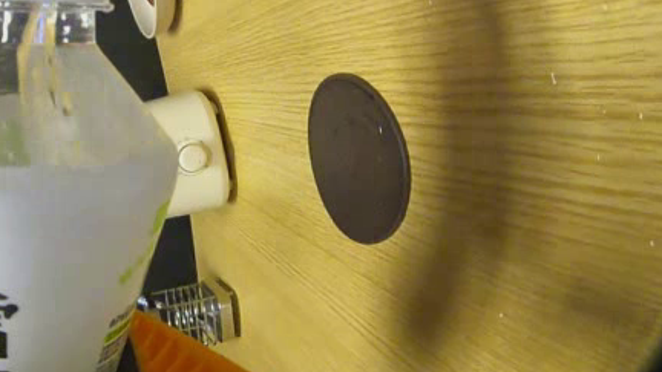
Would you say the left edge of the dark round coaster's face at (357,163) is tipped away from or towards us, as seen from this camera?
Away.
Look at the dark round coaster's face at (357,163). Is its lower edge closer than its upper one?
No.
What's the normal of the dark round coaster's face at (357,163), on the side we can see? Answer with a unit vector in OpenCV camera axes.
[-0.87, 0.21, -0.45]
